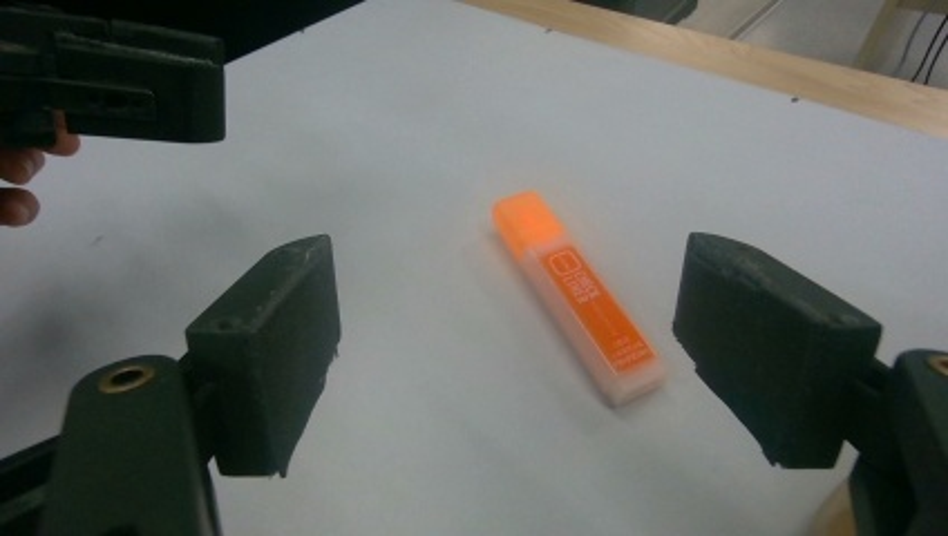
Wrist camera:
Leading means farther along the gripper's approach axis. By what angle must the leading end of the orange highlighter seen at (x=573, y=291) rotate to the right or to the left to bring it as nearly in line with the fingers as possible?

Turn it right by 26°.

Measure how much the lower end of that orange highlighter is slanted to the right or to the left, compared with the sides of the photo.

Right by 35°.

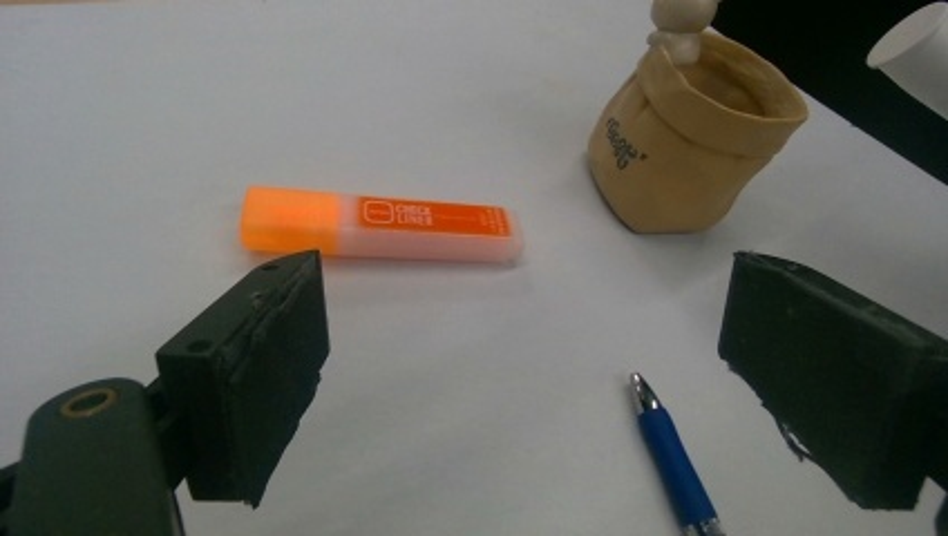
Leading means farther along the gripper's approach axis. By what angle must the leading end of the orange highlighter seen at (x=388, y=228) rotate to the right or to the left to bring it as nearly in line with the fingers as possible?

Turn it left by 75°.

